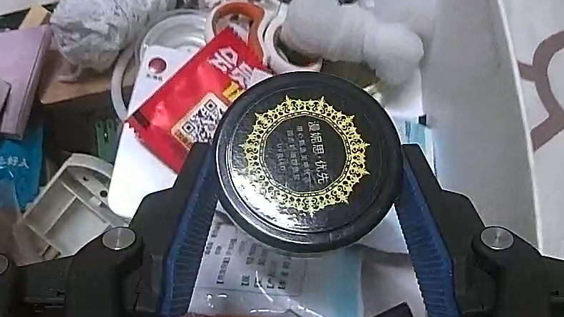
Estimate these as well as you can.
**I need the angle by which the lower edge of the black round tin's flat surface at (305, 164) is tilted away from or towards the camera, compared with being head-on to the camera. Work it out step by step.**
Normal (right, down, forward): (-0.01, -0.29, -0.96)
Result: towards by 16 degrees

